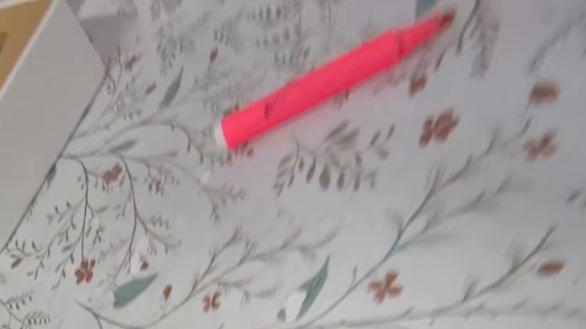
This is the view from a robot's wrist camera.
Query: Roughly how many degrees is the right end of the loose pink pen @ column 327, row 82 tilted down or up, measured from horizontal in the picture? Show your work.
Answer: Ends: right column 452, row 15; left column 222, row 138
Result: 28° up.
